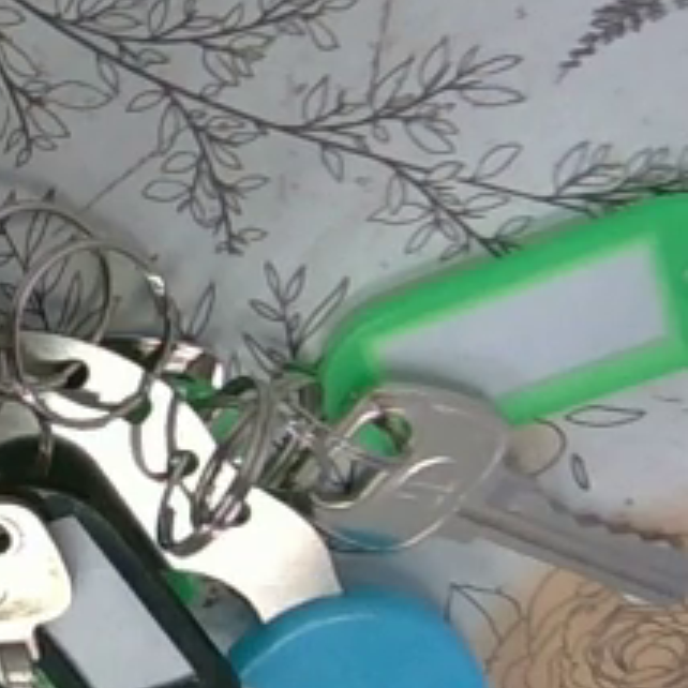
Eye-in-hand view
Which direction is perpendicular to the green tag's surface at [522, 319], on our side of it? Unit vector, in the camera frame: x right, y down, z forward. (0.29, 0.41, -0.87)
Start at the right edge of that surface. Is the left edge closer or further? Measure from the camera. closer
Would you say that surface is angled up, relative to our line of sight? no
